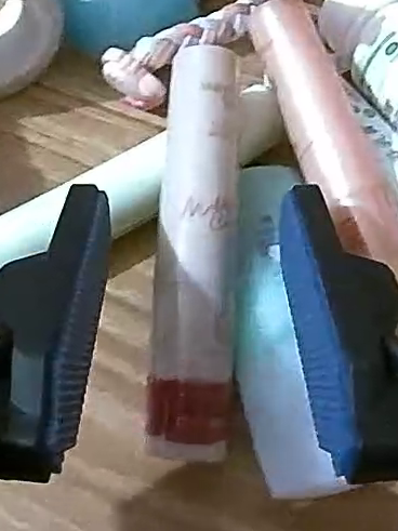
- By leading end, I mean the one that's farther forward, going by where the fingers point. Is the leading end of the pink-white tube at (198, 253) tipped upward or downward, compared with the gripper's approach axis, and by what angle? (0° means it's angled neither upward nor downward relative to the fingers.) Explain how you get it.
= Ends: upper (207, 43); lower (186, 461)
Axis, lower to upper (right, down, forward): (0.05, -0.97, 0.25)
Fingers: (-0.02, -0.56, 0.83)
Result: 42° upward
